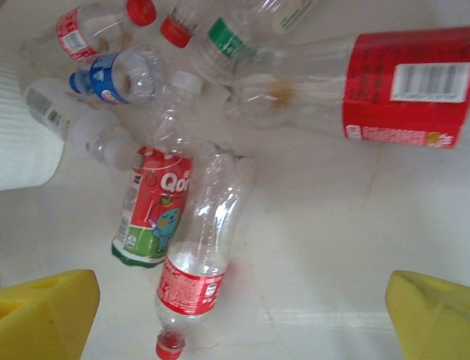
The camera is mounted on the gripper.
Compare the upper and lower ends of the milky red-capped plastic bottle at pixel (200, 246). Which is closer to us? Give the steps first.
Ends: lower (164, 359); upper (231, 149)
Axis, upper to lower (right, down, forward): (-0.31, 0.94, 0.16)
Result: Upper.
